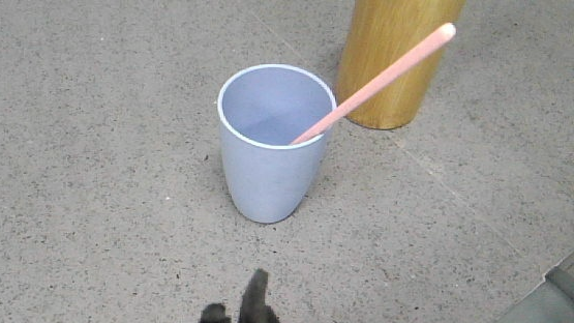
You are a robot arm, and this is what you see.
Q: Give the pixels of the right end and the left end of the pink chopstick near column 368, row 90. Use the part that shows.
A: column 454, row 26 and column 293, row 147
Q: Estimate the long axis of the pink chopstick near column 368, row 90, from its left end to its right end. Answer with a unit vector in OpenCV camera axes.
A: x=0.49, y=-0.35, z=-0.80
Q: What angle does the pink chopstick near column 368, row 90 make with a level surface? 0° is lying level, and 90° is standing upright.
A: 61 degrees.
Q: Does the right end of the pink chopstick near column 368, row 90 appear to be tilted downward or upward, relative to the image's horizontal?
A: Up.
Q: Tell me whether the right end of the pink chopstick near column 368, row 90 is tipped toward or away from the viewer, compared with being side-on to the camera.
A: Toward.
